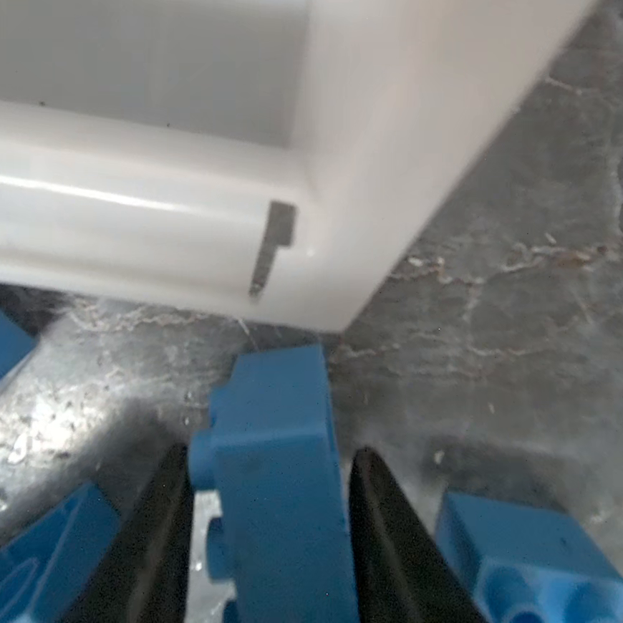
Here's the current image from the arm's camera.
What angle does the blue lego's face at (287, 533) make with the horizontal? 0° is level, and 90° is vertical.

7 degrees.

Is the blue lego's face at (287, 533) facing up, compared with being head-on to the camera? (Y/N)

N

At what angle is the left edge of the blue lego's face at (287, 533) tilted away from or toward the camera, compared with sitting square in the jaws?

Away by 1 degree.

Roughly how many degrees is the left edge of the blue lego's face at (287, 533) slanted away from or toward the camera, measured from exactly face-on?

Toward by 1 degree.

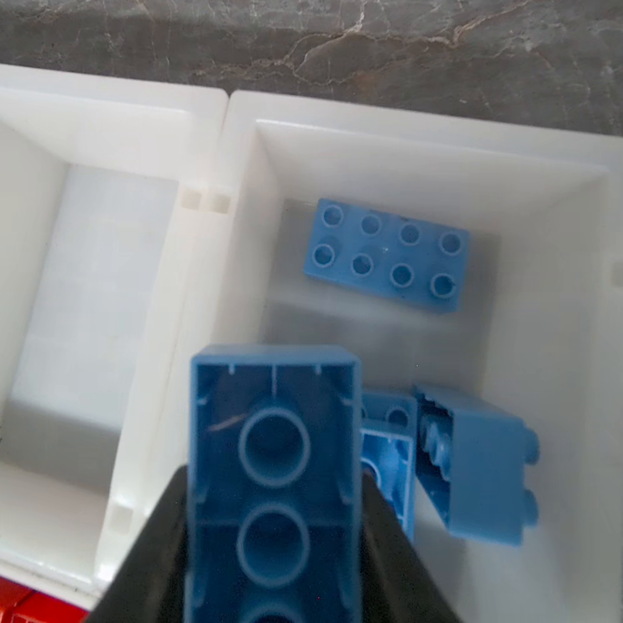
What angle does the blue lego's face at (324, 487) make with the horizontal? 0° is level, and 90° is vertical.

10 degrees.

